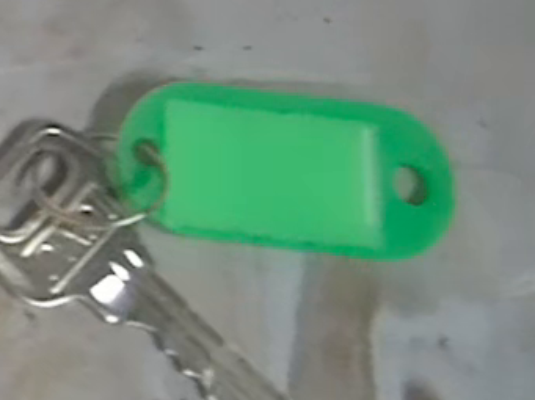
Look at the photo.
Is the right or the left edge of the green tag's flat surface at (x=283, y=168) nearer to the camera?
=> left
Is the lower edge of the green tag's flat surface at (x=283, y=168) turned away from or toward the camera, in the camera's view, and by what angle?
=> 14° toward
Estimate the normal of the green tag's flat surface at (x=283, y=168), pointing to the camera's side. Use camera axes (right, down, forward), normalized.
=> [0.54, -0.18, -0.82]
